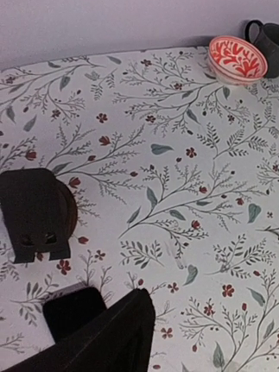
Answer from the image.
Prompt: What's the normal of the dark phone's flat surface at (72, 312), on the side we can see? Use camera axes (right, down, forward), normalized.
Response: x=0.10, y=-0.41, z=-0.91

